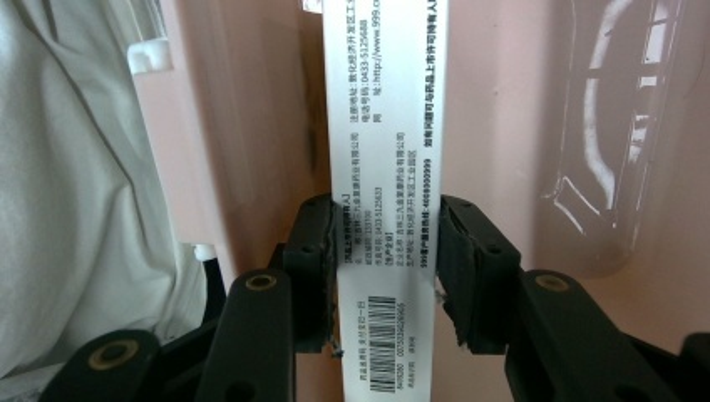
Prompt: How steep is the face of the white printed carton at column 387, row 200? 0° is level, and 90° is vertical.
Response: 4°

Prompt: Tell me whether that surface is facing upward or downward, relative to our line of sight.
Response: down

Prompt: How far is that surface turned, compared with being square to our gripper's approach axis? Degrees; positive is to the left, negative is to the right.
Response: 6

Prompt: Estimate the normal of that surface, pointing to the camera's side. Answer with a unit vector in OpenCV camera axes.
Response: [-0.10, 0.30, -0.95]

